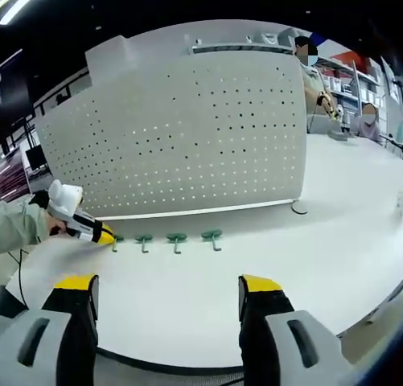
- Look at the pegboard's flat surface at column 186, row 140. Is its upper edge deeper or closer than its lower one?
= closer
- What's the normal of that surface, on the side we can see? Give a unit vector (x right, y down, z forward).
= x=0.01, y=0.50, z=-0.86
